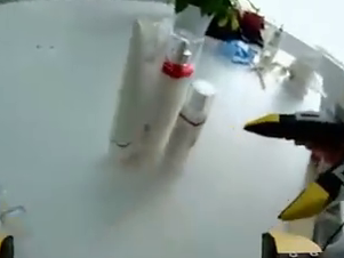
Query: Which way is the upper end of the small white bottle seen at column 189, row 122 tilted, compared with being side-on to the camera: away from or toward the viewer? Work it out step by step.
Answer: Ends: upper column 206, row 81; lower column 171, row 163
Axis, lower to upper (right, down, forward): x=0.32, y=-0.80, z=-0.50
Result: toward
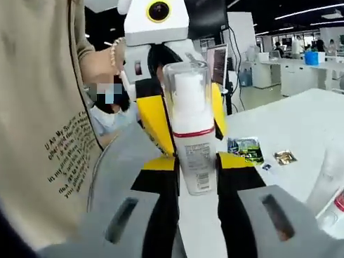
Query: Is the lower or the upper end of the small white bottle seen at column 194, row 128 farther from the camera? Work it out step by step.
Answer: Ends: lower column 203, row 194; upper column 187, row 61
Axis, upper to lower (right, down, forward): x=0.16, y=0.86, z=0.48
Result: lower
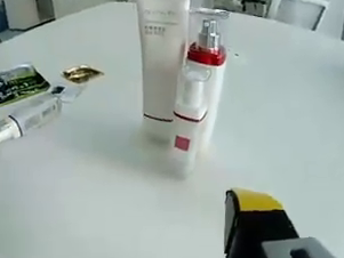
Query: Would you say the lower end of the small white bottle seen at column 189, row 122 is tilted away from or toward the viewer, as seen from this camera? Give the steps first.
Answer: Ends: lower column 180, row 176; upper column 193, row 67
Axis, upper to lower (right, down, forward): x=-0.07, y=0.84, z=0.54
Result: away
